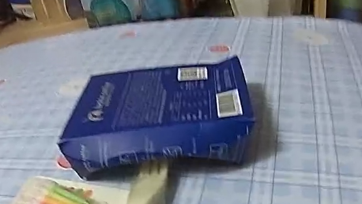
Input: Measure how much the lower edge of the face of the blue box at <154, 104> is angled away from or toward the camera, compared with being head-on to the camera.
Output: toward by 60°
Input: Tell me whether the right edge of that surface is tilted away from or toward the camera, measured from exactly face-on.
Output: toward
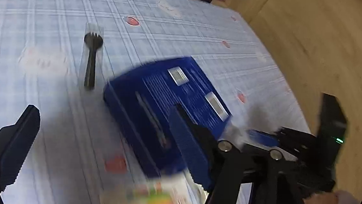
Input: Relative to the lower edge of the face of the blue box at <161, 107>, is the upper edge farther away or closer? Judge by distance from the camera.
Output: farther away
